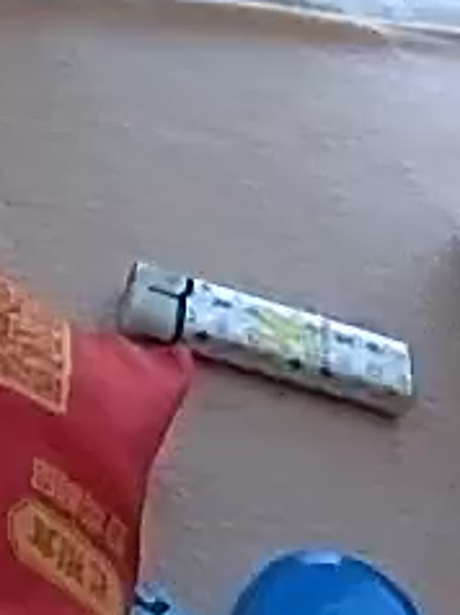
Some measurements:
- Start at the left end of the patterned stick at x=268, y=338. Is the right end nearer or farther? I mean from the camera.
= farther
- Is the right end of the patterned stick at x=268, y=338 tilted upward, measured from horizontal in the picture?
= no
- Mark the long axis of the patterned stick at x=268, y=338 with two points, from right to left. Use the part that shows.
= x=416, y=387 and x=120, y=291
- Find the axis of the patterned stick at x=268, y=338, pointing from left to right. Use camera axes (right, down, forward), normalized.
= (0.94, 0.28, 0.20)
